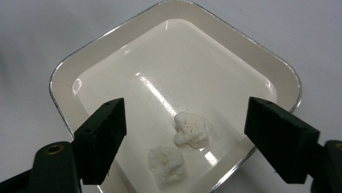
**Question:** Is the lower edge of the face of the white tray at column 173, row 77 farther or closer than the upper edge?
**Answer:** closer

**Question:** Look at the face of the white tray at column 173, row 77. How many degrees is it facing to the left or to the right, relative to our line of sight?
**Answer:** 6° to the left

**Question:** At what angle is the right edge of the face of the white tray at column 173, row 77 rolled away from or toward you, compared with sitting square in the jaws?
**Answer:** 6° toward me

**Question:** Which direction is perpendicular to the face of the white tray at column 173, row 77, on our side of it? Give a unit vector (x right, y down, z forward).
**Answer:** [-0.10, -0.47, -0.88]

